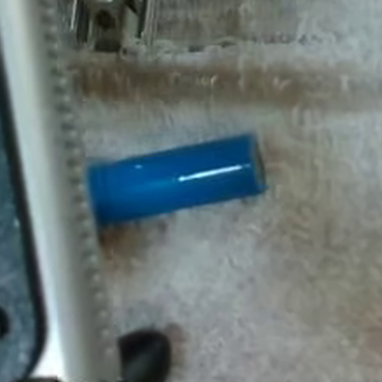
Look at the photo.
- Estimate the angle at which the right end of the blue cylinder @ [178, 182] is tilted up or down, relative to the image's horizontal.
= up by 12°
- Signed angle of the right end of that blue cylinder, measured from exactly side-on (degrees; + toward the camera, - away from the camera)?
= 17
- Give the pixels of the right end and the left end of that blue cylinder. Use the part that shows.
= [262, 164] and [92, 199]
